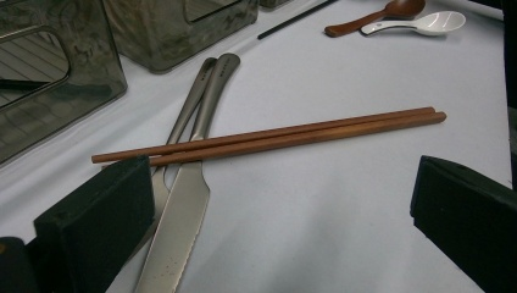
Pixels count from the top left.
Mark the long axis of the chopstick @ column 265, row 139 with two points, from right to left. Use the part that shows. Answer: column 445, row 114 and column 92, row 164
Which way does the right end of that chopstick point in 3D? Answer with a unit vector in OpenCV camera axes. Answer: (0.95, -0.14, 0.28)
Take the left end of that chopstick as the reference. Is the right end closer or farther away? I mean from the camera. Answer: farther away
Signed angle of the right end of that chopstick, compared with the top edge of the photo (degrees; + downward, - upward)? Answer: -8
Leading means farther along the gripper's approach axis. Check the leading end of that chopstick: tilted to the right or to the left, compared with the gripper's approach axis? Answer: to the right
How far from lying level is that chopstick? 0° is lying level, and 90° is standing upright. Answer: 1 degree
